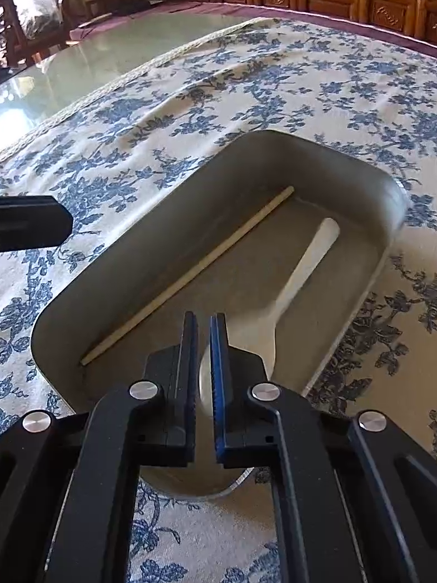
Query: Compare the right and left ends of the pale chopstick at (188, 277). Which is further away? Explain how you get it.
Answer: Ends: right (293, 187); left (81, 364)
Axis, left to right (right, down, forward): [0.71, -0.64, 0.30]
Result: right
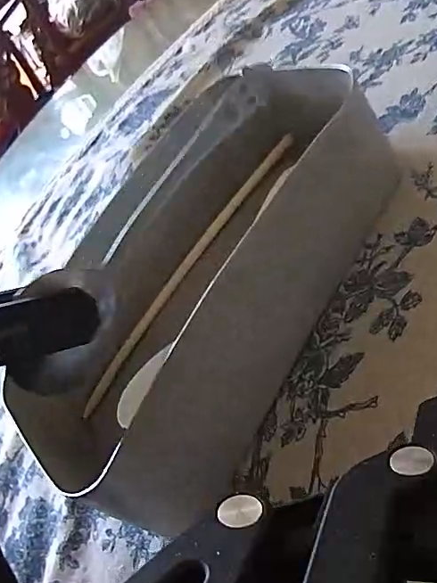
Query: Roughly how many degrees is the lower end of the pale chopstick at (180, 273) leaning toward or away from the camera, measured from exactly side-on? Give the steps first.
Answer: Ends: lower (83, 417); upper (292, 136)
Axis, upper to lower (right, down, forward): [-0.61, 0.79, -0.05]
Result: 2 degrees toward
